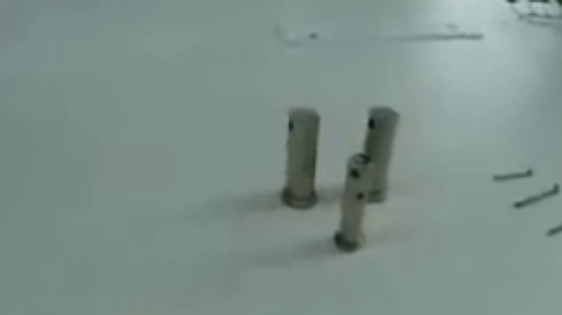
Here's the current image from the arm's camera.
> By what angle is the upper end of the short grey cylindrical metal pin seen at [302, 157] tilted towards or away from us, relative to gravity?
2° away from us
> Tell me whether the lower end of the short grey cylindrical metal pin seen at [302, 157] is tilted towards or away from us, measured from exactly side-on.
away from us
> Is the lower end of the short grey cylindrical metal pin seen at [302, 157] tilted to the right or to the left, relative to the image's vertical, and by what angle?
3° to the left
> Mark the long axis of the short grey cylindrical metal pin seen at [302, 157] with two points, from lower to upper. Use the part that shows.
[299, 207] and [305, 108]
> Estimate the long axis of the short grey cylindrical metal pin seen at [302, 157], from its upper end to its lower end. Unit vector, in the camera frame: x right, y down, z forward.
[-0.03, 0.82, 0.57]
